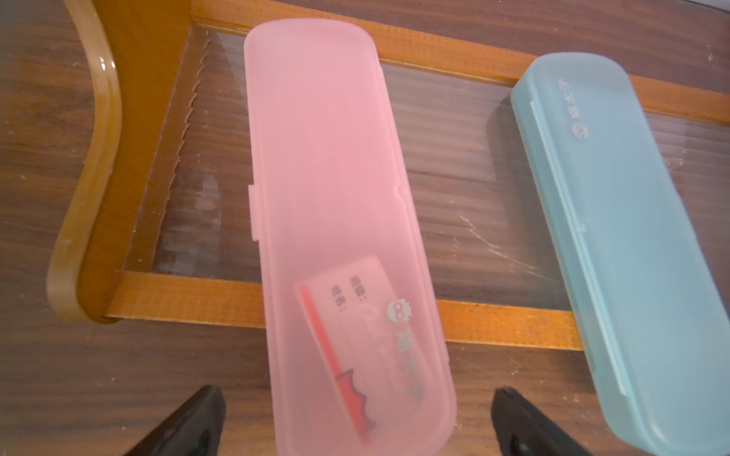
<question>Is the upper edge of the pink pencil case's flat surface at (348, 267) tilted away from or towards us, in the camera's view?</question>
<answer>Away from us.</answer>
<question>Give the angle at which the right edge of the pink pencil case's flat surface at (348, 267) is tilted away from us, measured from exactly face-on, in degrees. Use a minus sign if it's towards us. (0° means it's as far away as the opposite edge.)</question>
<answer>1</answer>
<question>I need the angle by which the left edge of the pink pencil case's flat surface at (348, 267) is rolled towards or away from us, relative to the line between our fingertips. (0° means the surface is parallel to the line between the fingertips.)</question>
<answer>Towards us by 5°.</answer>
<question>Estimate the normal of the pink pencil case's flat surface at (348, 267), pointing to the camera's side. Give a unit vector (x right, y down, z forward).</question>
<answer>x=0.08, y=-0.35, z=-0.93</answer>
